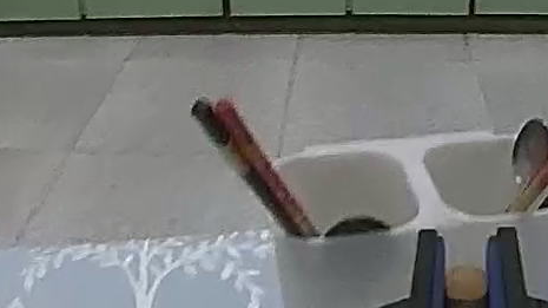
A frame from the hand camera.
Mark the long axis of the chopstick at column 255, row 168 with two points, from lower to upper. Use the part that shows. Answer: column 309, row 241 and column 203, row 94
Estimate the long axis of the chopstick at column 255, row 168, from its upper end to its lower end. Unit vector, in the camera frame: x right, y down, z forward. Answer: [0.36, 0.53, 0.77]
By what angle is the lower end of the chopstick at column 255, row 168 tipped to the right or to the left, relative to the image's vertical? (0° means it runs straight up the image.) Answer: Right by 36°.
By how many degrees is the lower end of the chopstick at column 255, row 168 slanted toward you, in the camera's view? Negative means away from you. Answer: -51
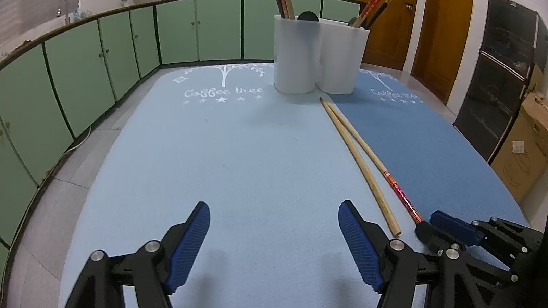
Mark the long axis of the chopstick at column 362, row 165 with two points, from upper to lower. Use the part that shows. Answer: column 320, row 97 and column 398, row 235
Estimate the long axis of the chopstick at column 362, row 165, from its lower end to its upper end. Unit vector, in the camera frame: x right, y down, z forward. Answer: [-0.12, -0.66, 0.74]
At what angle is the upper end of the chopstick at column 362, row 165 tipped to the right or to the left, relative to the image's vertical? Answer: Left by 29°.
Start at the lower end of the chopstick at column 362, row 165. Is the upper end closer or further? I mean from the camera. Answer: Further.
